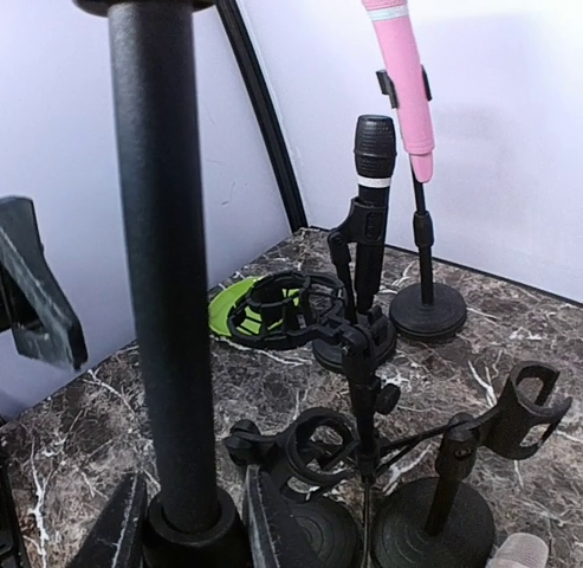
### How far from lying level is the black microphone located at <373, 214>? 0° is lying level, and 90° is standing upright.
77°

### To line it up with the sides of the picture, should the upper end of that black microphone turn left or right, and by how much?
Turn it 4° left

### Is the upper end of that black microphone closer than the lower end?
Yes

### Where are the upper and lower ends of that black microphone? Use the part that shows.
<377, 115> and <362, 313>

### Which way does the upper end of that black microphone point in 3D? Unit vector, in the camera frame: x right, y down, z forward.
(0.01, -0.84, -0.54)

